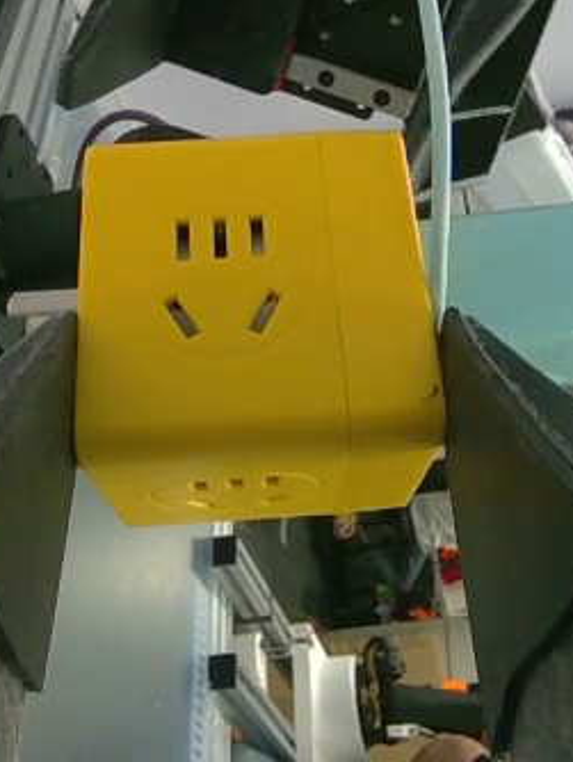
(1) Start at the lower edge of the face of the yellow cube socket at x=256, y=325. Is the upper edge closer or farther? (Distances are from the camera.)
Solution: farther
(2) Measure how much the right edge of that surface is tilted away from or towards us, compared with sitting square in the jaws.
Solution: 0°
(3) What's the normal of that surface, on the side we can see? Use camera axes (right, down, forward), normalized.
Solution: [0.01, -0.32, -0.95]
